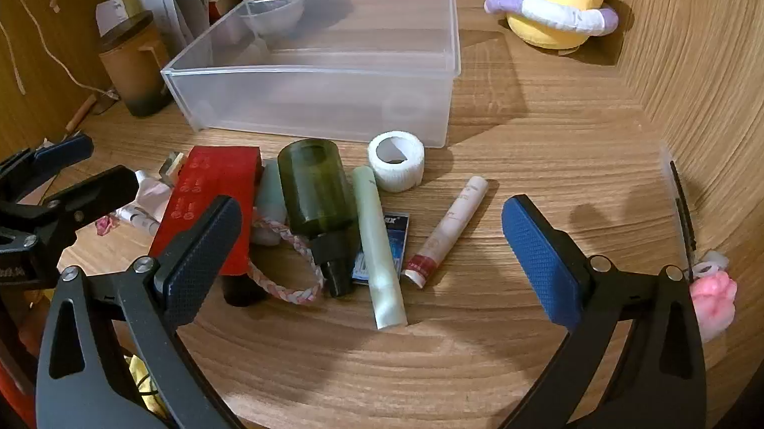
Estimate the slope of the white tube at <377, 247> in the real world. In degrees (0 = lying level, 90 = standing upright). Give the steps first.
Ends: lower <393, 327>; upper <361, 166>
Axis, upper to lower (right, down, forward): x=0.18, y=0.84, z=-0.52
Up: x=-0.09, y=-0.51, z=-0.86
Result: 0 deg
